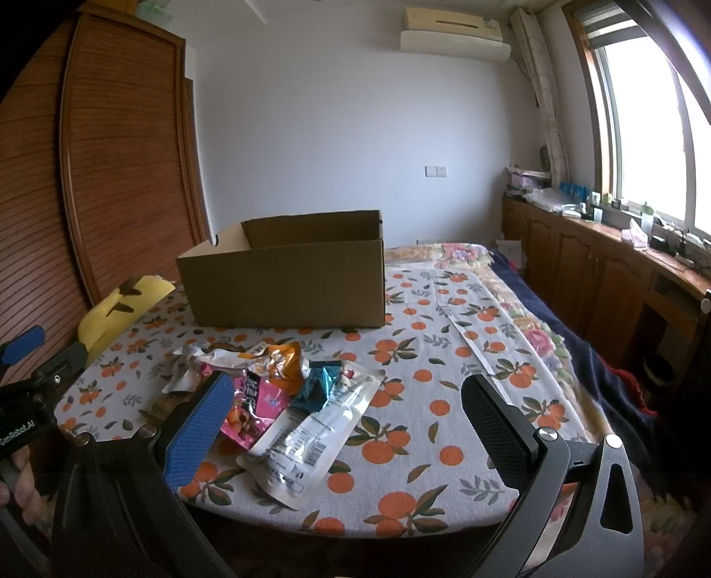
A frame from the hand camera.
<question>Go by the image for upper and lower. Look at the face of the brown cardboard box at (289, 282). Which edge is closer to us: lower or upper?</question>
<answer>the upper edge</answer>
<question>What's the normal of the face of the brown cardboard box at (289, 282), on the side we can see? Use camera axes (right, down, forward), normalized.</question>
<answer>(-0.06, 0.47, -0.88)</answer>
